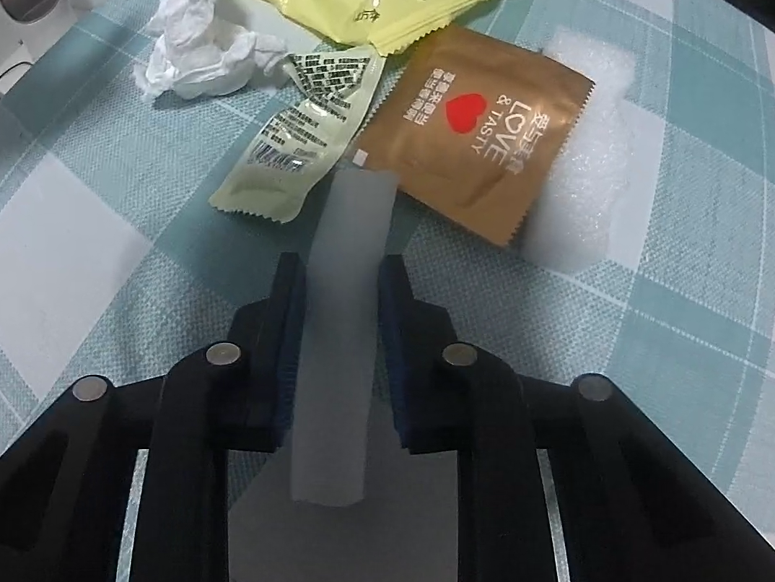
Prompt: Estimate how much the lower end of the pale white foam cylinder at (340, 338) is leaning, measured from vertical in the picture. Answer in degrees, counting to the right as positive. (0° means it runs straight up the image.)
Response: -7

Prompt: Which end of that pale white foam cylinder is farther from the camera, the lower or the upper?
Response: Upper

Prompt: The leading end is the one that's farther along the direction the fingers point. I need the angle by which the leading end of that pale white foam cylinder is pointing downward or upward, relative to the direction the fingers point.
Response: 44 degrees up

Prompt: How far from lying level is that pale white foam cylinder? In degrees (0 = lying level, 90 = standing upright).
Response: 0 degrees

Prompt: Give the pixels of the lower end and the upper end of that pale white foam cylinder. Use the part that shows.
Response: (319, 504) and (360, 168)

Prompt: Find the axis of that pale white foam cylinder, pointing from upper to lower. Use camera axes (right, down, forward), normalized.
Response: x=-0.08, y=0.97, z=-0.24

